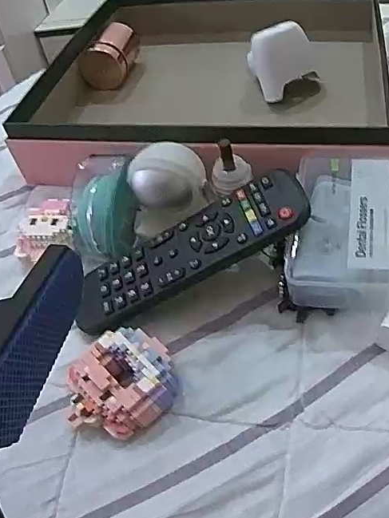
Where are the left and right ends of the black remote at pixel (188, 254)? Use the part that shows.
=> (72, 315) and (302, 188)
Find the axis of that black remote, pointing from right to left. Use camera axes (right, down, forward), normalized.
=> [-0.85, 0.47, 0.24]
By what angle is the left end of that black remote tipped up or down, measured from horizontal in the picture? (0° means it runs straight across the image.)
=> down by 29°
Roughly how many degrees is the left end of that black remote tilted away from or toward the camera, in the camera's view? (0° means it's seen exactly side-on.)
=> away by 15°
